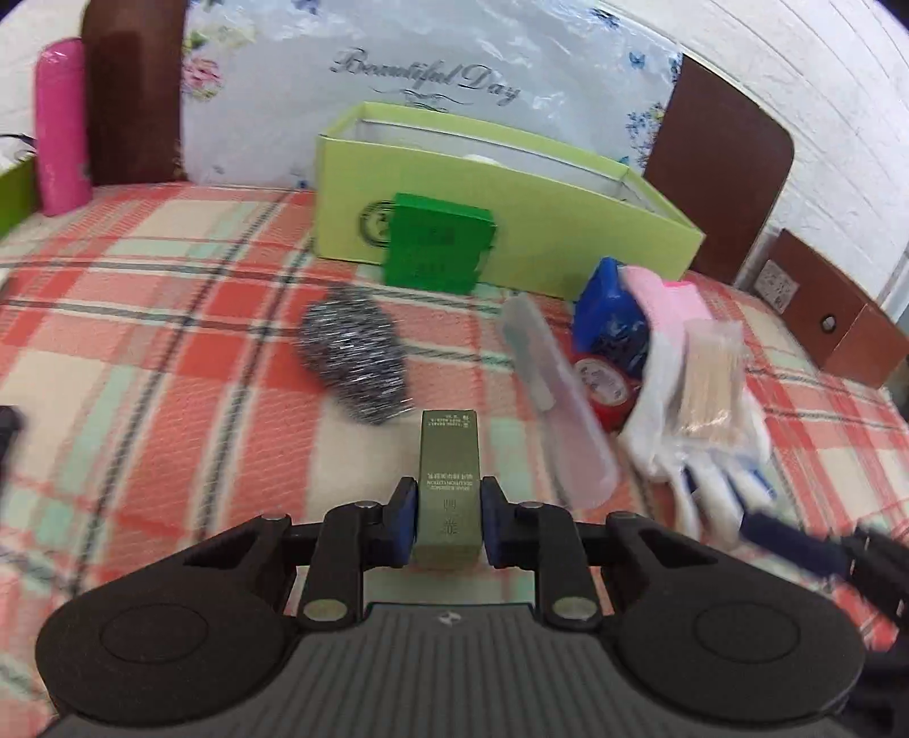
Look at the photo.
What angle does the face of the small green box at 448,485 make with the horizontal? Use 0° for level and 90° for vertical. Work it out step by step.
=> Normal (right, down, forward): [0.00, -0.75, -0.66]
Up: [0.23, -0.69, -0.68]
Result: 14 degrees
